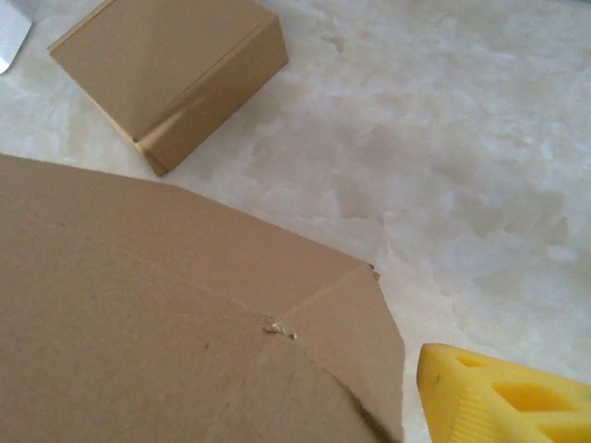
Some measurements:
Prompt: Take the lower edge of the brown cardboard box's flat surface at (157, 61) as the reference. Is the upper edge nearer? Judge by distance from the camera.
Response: Nope.

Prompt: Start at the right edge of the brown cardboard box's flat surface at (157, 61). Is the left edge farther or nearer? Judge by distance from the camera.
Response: Farther.

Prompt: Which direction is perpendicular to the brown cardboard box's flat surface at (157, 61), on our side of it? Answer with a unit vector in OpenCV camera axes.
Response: (-0.16, -0.34, -0.93)

